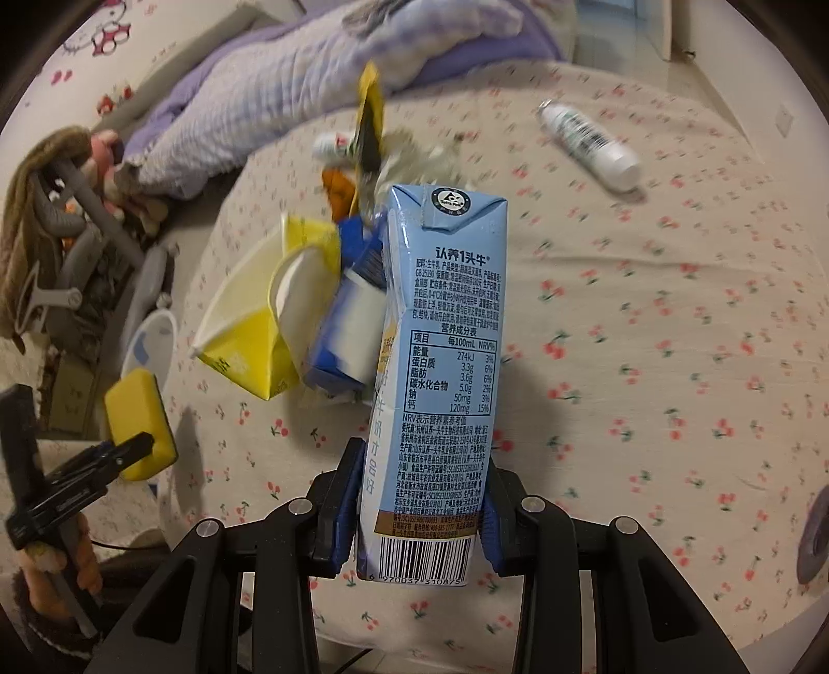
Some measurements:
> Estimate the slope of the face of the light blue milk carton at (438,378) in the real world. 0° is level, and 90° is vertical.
28°
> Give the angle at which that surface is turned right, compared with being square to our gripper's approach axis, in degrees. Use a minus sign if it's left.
5
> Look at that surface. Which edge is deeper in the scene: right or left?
the right edge
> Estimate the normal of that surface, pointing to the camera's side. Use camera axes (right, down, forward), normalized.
x=0.08, y=-0.08, z=-0.99
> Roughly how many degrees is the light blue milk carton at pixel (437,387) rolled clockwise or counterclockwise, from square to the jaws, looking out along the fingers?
5° clockwise
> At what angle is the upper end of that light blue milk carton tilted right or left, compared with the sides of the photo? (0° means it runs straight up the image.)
5° right
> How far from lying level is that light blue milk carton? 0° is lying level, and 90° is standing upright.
15°
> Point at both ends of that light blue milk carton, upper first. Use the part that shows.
(453,186) and (415,587)
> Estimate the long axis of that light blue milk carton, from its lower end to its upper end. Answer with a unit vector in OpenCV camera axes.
x=0.09, y=-0.99, z=0.08
